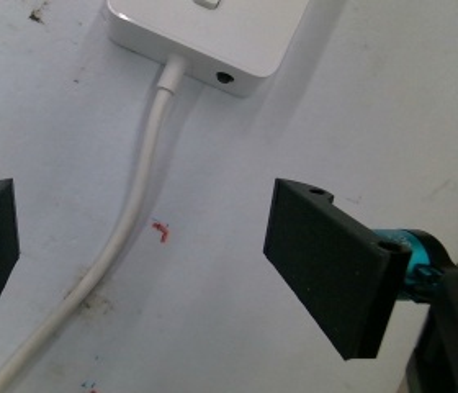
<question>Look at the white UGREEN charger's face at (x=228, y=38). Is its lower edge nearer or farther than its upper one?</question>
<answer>Nearer</answer>
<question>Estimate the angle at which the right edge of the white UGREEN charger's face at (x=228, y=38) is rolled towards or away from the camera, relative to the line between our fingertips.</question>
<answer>2° towards the camera</answer>
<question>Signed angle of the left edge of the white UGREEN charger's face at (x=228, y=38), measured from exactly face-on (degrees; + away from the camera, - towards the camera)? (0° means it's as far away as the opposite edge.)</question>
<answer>-16</answer>
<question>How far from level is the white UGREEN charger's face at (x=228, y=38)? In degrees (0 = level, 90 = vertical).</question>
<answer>2°</answer>
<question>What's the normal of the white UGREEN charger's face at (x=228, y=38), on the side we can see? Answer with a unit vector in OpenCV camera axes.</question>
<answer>(0.28, -0.09, -0.96)</answer>
